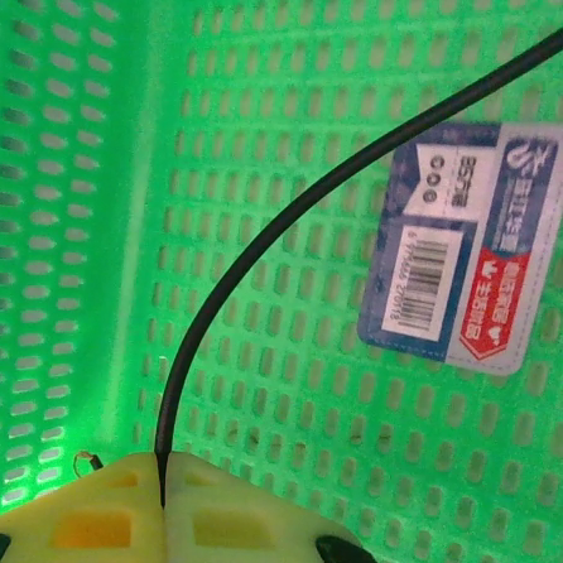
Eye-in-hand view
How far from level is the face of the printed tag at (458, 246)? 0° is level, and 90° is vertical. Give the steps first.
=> Normal (right, down, forward): (-0.30, 0.02, -0.95)
Up: (-0.30, 0.03, -0.95)
Result: 0 degrees
